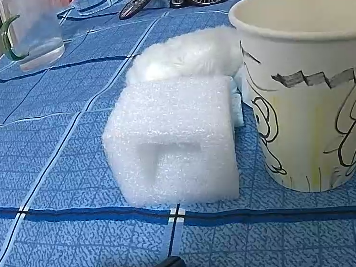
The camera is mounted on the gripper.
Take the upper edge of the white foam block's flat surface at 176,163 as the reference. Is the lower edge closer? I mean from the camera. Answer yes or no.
No
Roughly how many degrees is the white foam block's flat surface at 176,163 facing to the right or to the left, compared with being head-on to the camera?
Left by 5°
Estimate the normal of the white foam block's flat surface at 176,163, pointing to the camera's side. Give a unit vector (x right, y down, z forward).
(-0.07, 0.56, -0.82)
